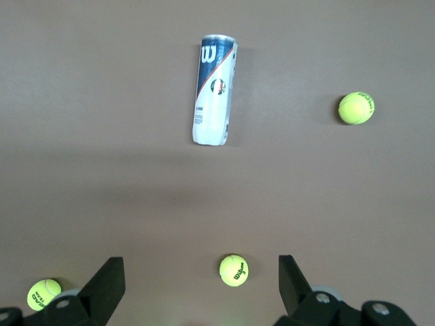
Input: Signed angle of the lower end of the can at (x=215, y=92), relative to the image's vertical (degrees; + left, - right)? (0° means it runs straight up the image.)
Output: 6
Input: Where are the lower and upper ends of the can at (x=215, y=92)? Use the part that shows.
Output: (x=210, y=145) and (x=221, y=35)
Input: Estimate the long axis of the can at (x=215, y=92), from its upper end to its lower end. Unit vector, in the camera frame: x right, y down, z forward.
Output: [-0.11, 0.97, 0.20]
